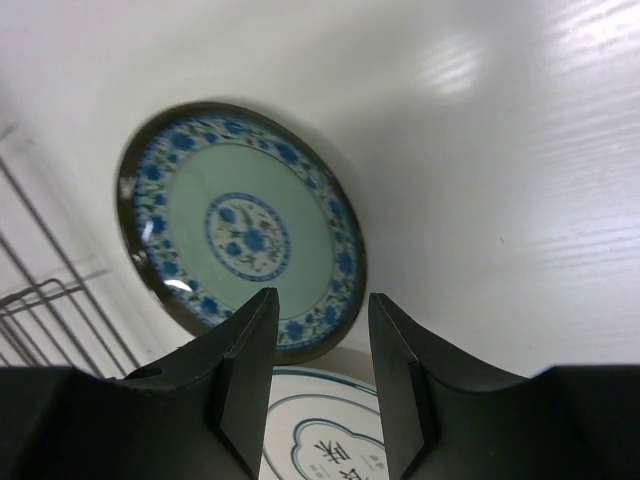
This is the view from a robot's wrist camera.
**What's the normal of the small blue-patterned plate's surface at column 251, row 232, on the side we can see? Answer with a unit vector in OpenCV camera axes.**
x=-0.37, y=0.41, z=-0.83

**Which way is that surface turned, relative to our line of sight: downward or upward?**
Down.

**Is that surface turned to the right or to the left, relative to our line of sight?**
Left.

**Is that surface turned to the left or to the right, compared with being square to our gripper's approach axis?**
Left.

